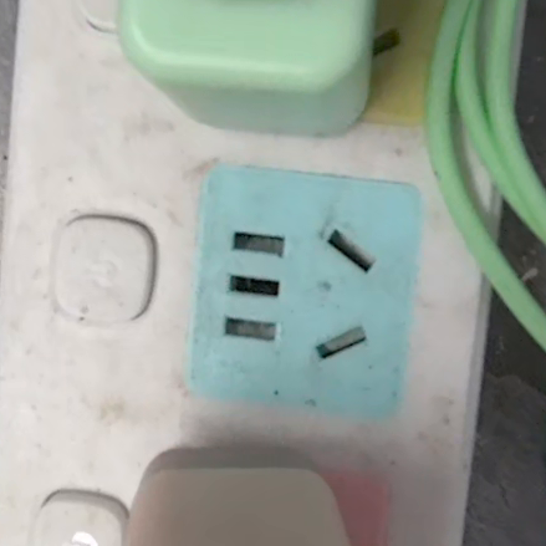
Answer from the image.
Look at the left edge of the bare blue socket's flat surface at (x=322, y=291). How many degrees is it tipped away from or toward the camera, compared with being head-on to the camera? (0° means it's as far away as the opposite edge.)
2° away from the camera
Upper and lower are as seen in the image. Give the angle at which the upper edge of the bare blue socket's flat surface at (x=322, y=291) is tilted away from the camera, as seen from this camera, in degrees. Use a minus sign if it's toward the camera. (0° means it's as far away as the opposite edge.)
-5
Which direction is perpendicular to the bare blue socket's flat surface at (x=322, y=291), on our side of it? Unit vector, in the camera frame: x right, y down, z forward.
x=-0.09, y=0.07, z=-0.99
